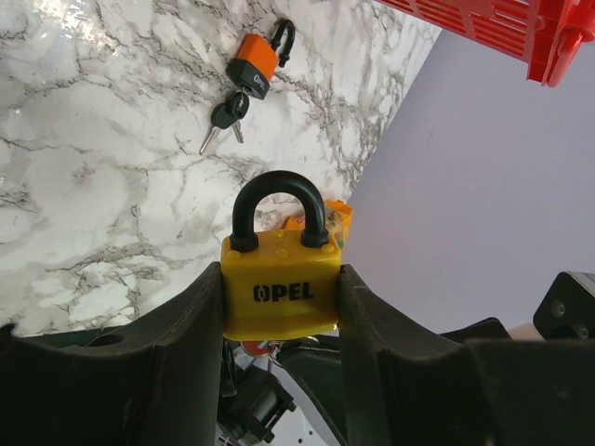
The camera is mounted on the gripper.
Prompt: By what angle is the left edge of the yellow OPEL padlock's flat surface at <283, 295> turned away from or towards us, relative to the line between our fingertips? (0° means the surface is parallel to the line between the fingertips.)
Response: Towards by 7 degrees.

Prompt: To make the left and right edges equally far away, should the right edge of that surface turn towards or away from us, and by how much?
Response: Turn it towards us by 6 degrees.

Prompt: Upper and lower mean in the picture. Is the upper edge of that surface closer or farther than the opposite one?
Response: Closer.

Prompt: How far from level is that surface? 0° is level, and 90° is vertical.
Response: 50 degrees.

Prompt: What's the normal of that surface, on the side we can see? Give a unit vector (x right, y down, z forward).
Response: x=0.12, y=0.36, z=-0.92

